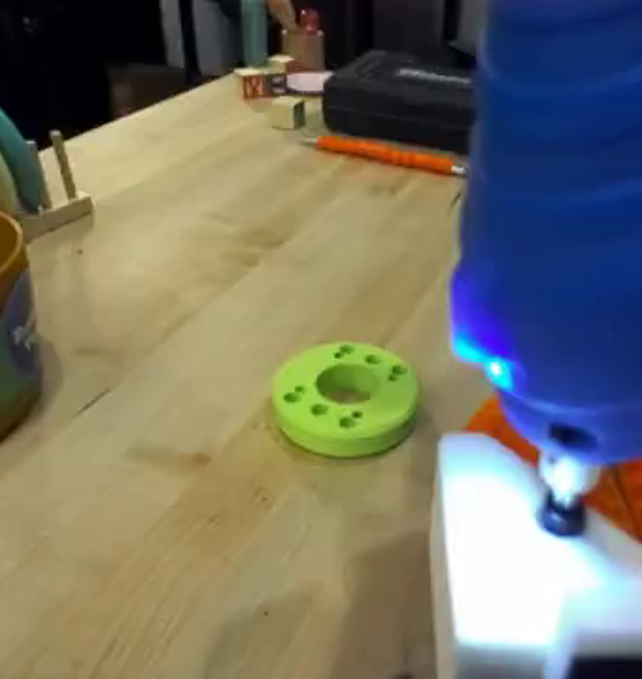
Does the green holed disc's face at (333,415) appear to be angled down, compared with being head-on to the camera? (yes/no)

no

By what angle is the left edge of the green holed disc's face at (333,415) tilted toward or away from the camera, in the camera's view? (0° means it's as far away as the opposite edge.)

away from the camera by 1°

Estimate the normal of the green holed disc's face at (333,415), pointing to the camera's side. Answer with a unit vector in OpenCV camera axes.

x=-0.01, y=-0.81, z=-0.59

